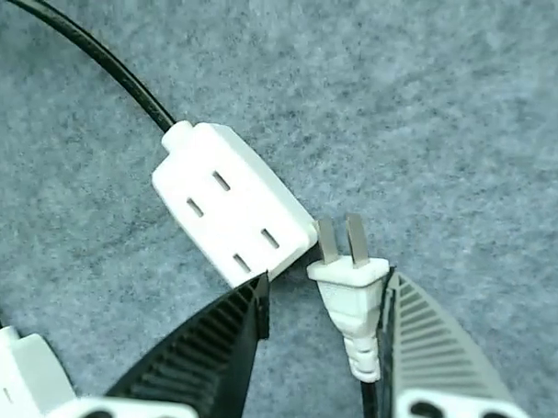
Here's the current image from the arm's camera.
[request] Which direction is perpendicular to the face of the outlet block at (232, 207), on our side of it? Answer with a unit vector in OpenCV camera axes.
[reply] (-0.34, 0.12, -0.93)
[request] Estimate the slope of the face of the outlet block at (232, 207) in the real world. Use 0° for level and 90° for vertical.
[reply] 4°
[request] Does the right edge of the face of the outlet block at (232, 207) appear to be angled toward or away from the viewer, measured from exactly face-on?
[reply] Toward the viewer
